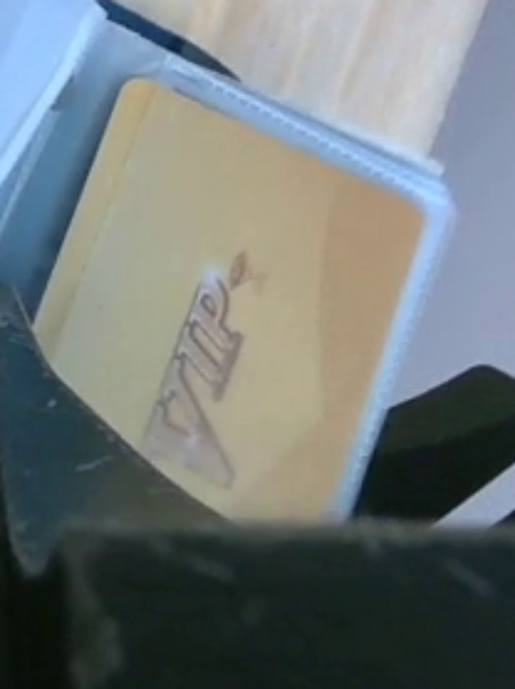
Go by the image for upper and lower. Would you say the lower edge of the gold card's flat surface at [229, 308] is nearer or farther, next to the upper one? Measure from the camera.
Farther.
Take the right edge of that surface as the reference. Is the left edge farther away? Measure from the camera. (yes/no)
No.
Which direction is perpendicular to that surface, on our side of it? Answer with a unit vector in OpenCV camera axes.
(0.39, 0.23, -0.89)
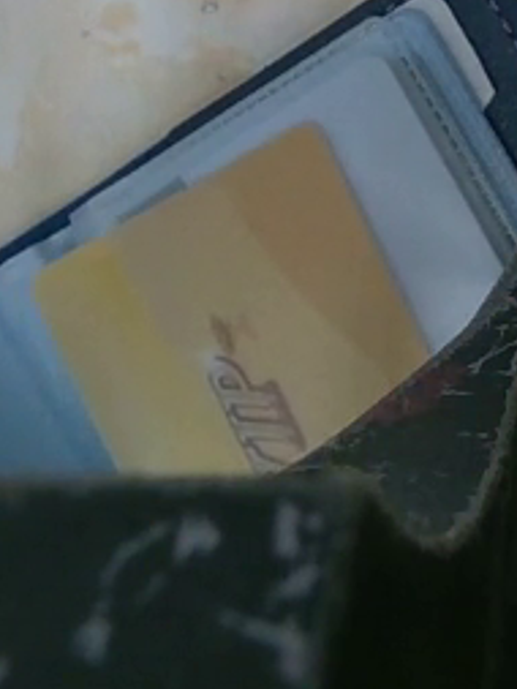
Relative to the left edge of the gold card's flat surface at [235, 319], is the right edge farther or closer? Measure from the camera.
Closer.
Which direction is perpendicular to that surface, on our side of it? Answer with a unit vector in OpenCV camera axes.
(-0.53, 0.27, -0.80)
